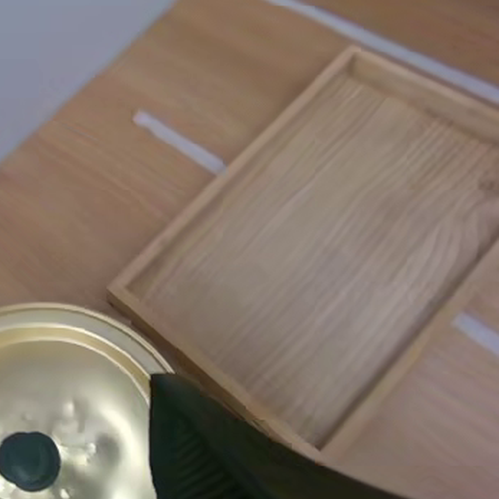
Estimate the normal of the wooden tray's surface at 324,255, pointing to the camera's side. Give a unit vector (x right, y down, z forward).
(0.09, -0.45, -0.89)
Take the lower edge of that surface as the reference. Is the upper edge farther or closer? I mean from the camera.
Farther.
